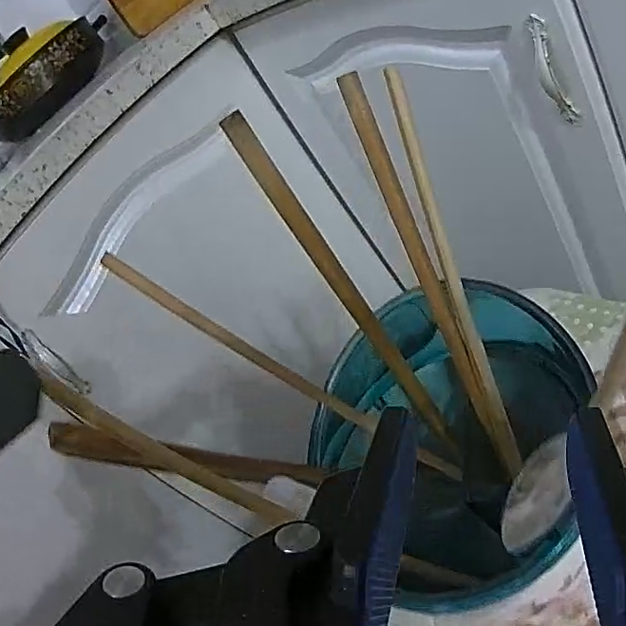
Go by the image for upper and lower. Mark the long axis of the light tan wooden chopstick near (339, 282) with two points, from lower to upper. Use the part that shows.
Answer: (456, 445) and (230, 114)
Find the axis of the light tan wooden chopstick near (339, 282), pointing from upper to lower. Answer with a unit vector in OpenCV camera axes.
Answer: (0.55, 0.74, 0.38)
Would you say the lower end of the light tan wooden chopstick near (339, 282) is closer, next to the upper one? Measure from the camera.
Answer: nope
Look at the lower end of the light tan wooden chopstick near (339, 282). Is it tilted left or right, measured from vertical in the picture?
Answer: right
